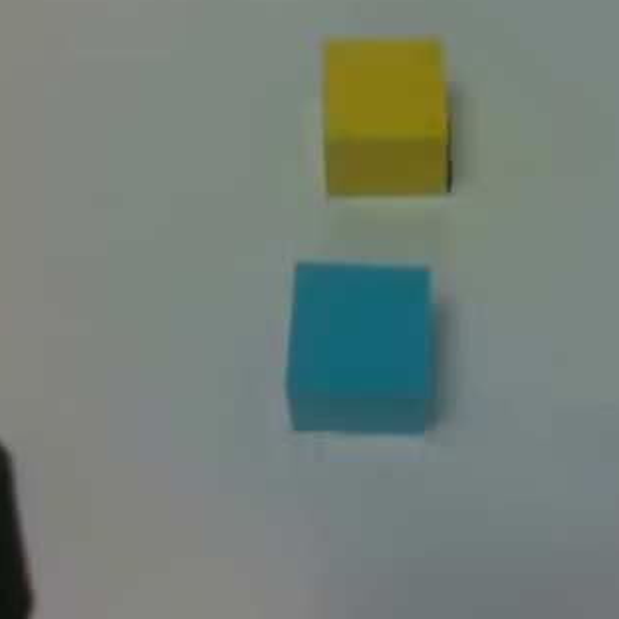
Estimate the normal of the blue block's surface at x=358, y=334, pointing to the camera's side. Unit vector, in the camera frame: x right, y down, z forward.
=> x=-0.02, y=-0.38, z=-0.92
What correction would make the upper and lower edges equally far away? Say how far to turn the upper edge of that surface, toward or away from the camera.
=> Turn it 21 degrees toward the camera.
